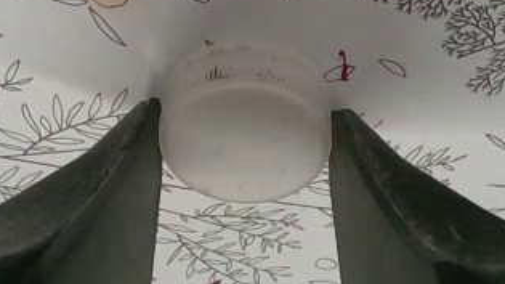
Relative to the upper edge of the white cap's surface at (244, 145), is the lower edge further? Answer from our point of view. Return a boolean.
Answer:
true
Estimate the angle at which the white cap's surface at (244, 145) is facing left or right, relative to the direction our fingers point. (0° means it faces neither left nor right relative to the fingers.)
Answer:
1 degree right
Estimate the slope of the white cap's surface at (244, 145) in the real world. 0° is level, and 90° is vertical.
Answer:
3 degrees
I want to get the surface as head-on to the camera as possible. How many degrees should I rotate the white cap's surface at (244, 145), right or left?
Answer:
0 degrees
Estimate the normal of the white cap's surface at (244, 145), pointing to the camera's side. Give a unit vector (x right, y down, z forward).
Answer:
(0.00, 0.68, -0.73)
